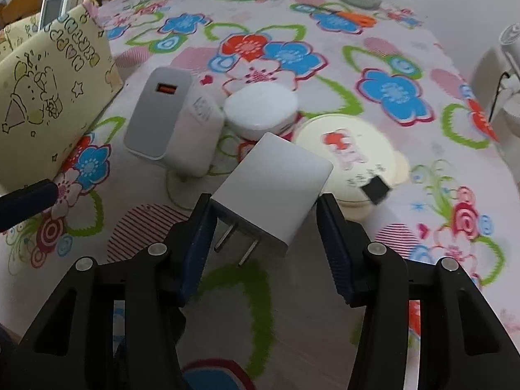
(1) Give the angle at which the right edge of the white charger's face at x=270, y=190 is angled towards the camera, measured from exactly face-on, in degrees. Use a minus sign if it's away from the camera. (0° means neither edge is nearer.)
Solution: -2
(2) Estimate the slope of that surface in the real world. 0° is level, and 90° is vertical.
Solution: 3°.
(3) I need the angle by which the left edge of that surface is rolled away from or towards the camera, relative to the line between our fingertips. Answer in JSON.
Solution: {"direction": "towards", "degrees": 1}
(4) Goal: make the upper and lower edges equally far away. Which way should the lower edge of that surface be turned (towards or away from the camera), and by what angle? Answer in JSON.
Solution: {"turn": "away", "degrees": 27}
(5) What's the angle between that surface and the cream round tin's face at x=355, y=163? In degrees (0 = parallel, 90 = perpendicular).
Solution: 2°.
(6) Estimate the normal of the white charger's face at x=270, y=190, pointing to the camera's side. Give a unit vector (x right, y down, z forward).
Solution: x=-0.01, y=-0.45, z=-0.90
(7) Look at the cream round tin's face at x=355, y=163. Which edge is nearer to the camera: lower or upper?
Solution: Lower.
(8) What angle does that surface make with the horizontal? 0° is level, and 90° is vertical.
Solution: 1°.
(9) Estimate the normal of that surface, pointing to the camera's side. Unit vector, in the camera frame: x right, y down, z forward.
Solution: x=-0.01, y=-0.47, z=-0.88
